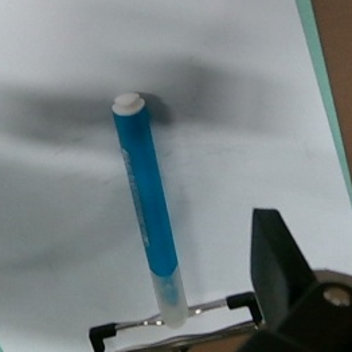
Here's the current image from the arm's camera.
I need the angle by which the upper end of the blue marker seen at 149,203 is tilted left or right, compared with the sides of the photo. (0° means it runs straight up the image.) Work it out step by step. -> Ends: upper 124,93; lower 177,326
Result: left by 13°
